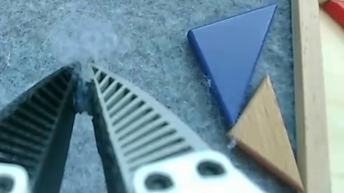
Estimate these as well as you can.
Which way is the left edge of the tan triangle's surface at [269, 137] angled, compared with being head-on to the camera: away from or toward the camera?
toward the camera
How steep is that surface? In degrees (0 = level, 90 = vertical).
0 degrees
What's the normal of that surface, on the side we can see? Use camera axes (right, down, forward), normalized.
[0.12, -0.20, -0.97]
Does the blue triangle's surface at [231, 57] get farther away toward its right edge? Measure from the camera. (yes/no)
yes
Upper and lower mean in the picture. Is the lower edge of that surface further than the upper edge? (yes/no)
no
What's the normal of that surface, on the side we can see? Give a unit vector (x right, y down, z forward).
[0.17, -0.18, -0.97]
